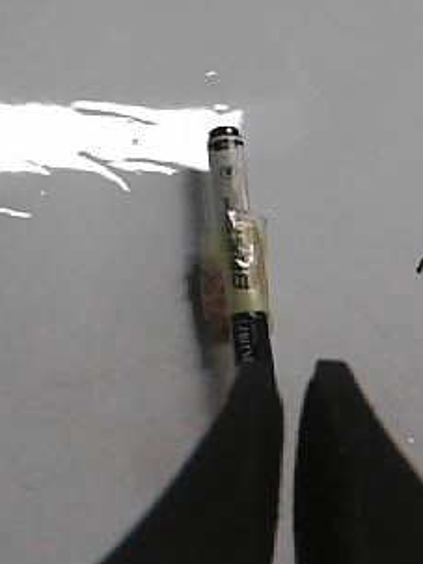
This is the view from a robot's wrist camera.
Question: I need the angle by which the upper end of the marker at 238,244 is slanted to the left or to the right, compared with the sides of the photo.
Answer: 8 degrees left

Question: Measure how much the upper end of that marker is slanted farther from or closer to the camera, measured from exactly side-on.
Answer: 20 degrees farther

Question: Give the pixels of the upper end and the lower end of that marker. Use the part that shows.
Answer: 221,127 and 256,364

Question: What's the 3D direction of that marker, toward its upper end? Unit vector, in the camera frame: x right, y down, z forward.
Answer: (-0.13, -0.94, 0.31)

